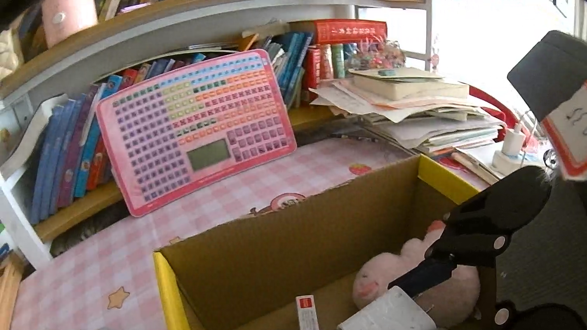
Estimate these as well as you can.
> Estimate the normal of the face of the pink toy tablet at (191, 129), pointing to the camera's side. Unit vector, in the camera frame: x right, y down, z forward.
x=0.41, y=-0.04, z=-0.91
